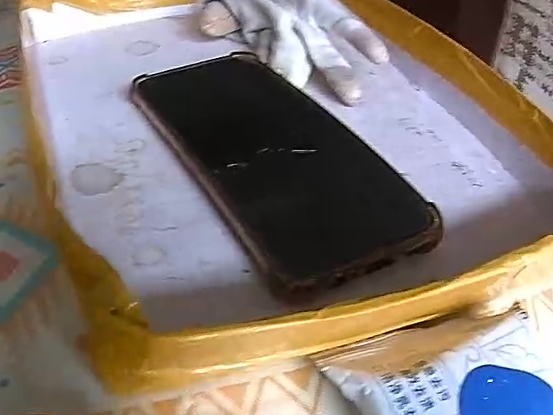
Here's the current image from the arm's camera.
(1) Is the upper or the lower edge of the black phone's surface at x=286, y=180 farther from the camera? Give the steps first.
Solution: Normal (right, down, forward): x=0.04, y=-0.73, z=-0.68
Result: The upper edge
